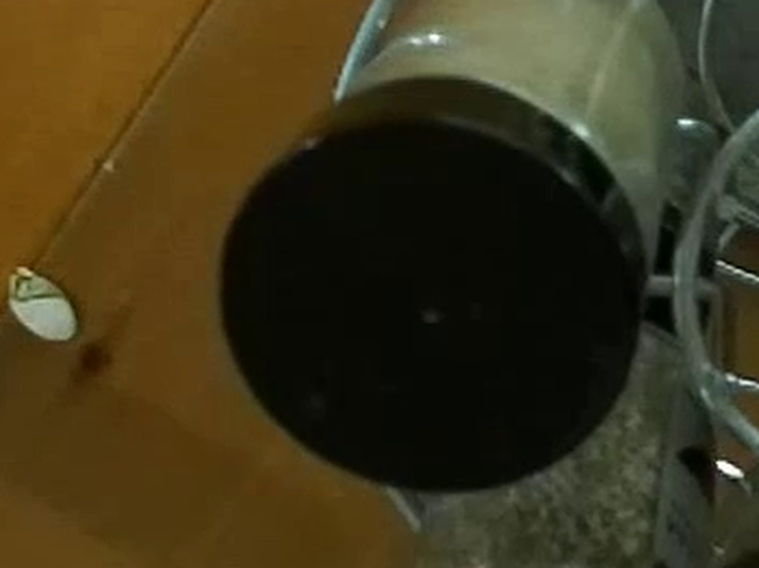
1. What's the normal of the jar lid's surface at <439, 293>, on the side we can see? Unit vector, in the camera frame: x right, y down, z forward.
(-0.24, 0.37, -0.90)
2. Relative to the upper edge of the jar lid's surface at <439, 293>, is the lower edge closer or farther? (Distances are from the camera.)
farther
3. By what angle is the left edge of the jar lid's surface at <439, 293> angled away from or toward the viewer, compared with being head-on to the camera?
13 deg away from the viewer
